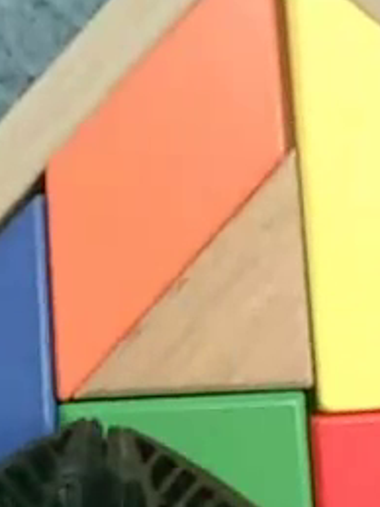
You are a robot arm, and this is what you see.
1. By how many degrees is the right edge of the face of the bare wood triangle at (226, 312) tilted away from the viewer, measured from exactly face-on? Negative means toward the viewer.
2
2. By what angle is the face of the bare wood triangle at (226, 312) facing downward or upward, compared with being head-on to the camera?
upward by 4°
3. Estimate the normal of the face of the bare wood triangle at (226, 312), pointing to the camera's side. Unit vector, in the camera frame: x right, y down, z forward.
(0.00, -0.14, -0.99)
